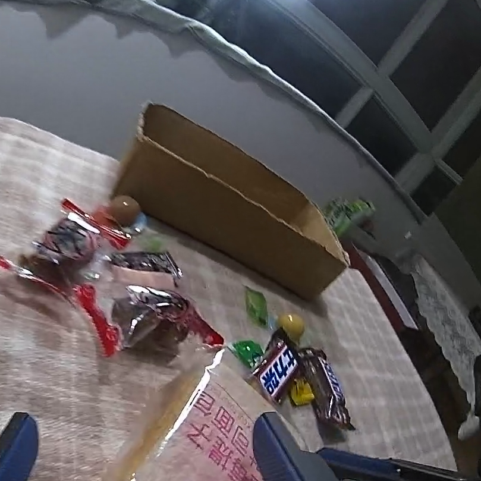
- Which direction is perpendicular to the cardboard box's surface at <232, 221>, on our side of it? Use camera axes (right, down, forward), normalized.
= x=0.08, y=0.60, z=-0.80
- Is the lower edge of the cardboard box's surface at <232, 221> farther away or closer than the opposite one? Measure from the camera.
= Farther away
